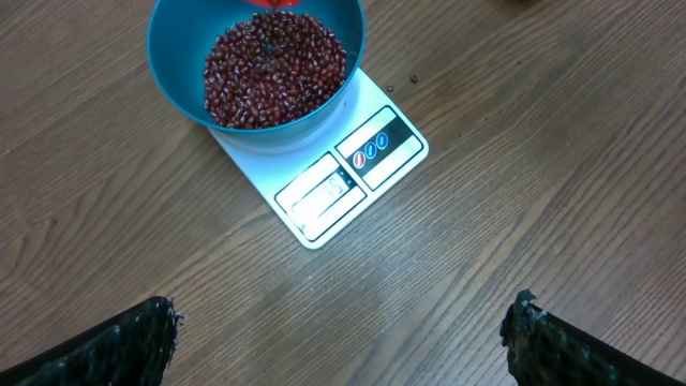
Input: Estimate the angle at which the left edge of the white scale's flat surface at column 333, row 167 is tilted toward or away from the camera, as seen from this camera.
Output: 1° toward the camera
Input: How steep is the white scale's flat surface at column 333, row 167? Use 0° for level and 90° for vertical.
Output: 6°
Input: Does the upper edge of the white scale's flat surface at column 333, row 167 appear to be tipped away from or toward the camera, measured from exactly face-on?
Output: Away from the camera
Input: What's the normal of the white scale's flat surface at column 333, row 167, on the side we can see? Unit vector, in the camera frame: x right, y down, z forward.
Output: [0.04, -0.15, -0.99]
